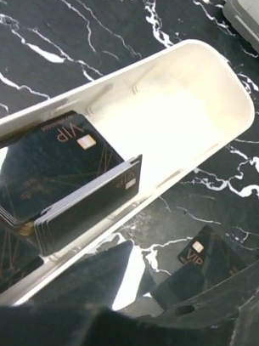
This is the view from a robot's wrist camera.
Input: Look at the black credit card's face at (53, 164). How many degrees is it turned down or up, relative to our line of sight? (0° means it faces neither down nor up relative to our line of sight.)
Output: Up by 20°
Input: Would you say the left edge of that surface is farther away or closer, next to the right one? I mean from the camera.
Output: Closer
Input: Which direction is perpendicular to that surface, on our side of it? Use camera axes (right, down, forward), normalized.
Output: x=0.36, y=-0.31, z=-0.88
